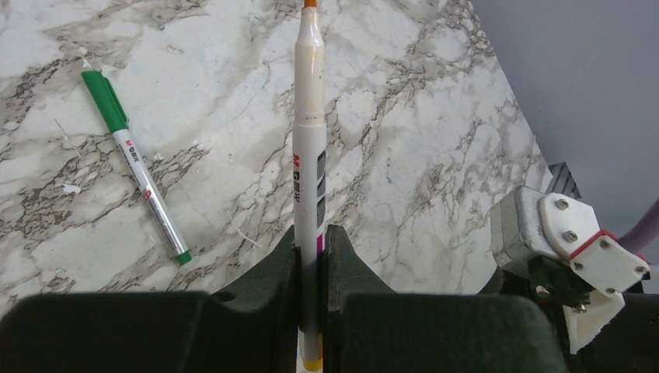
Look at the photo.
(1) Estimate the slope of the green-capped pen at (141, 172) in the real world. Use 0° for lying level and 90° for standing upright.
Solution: 0°.
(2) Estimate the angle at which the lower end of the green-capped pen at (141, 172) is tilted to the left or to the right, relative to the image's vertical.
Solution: 26° to the right.
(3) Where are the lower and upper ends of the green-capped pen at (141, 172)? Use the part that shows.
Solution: (185, 263) and (90, 69)
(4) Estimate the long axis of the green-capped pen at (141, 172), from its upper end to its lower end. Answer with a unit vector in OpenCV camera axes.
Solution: [0.40, 0.91, 0.08]
